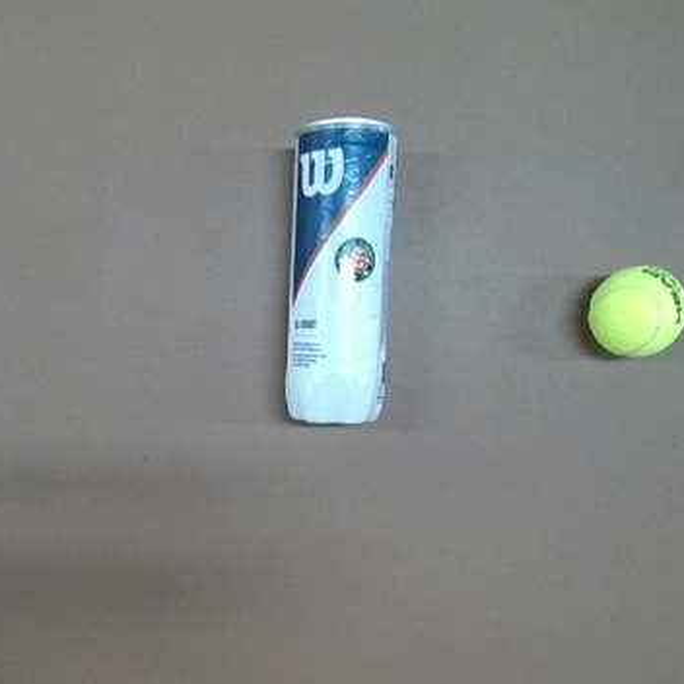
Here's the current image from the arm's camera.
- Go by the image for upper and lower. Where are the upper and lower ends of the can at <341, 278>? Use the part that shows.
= <348, 119> and <335, 423>
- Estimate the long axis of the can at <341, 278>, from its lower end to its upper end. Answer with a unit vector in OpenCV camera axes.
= x=0.04, y=-1.00, z=0.02
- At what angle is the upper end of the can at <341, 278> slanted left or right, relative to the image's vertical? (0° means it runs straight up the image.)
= right by 3°
